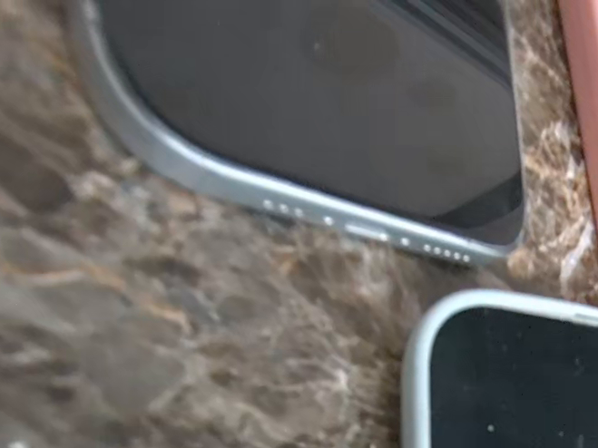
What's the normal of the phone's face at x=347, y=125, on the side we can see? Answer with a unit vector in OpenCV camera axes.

[0.50, -0.34, -0.79]

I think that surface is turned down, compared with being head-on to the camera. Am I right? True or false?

false

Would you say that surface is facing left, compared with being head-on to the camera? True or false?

false

